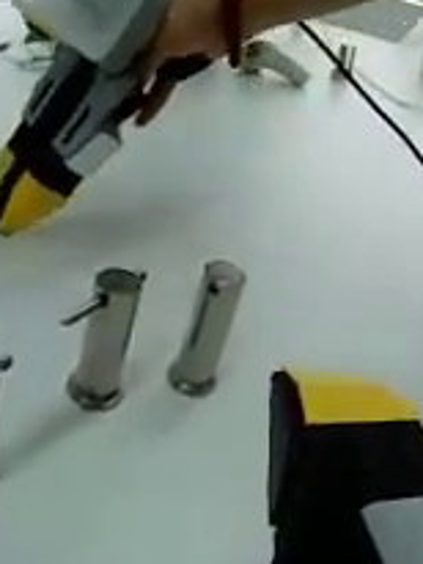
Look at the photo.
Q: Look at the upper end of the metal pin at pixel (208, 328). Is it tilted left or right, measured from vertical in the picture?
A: Right.
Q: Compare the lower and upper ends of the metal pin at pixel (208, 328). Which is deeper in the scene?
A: The lower end.
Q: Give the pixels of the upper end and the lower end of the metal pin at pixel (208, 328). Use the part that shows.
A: (228, 261) and (187, 394)
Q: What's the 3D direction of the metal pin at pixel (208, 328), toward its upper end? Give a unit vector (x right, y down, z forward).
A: (0.21, -0.82, -0.54)
